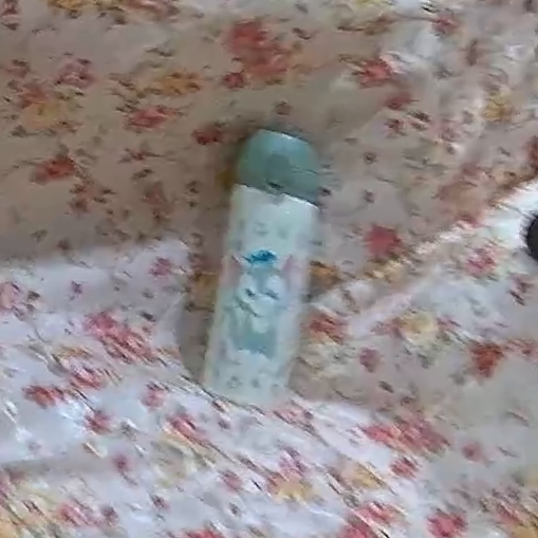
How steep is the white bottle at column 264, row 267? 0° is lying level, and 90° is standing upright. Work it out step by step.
Ends: lower column 244, row 403; upper column 276, row 131
Axis, upper to lower (right, down, forward): [-0.17, 0.98, 0.04]
Up: [0.36, -0.88, -0.30]
Result: 71°.

